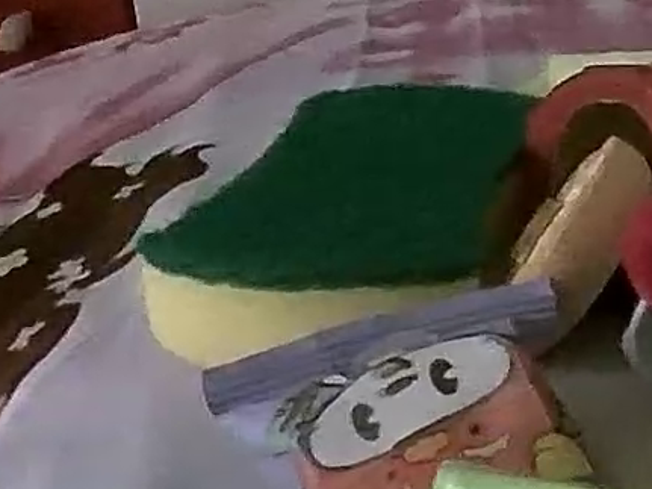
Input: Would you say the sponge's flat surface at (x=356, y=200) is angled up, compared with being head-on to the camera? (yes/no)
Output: Yes
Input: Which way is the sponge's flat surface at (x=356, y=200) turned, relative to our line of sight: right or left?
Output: Left
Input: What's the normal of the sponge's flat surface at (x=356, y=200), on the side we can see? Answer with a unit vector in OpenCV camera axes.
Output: x=-0.12, y=-0.84, z=-0.53
